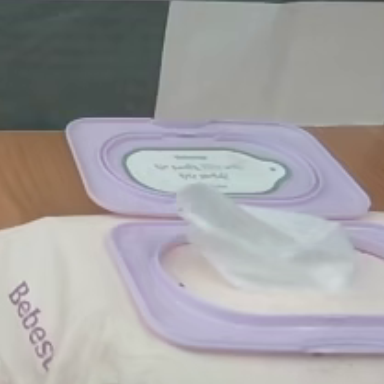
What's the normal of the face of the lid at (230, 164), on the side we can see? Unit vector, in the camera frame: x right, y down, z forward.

x=0.22, y=-0.78, z=-0.58

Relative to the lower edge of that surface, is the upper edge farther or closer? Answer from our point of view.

farther

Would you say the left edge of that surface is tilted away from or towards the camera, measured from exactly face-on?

towards the camera

